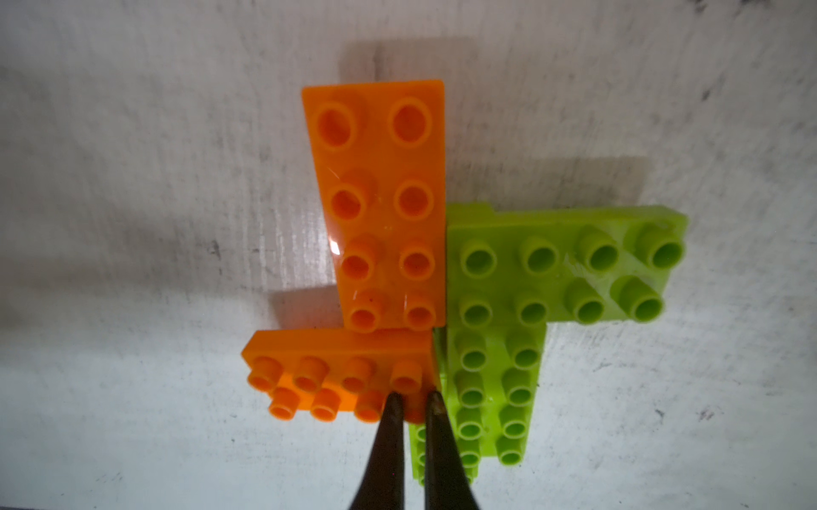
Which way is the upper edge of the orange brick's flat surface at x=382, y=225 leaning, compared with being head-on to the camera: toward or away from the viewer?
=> toward the viewer
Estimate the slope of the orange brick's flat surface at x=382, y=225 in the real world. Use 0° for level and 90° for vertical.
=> 2°
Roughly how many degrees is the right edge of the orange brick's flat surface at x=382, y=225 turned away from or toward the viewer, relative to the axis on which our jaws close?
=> 0°
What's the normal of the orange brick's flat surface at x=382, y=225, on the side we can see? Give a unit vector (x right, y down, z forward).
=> (-0.01, 0.43, -0.90)
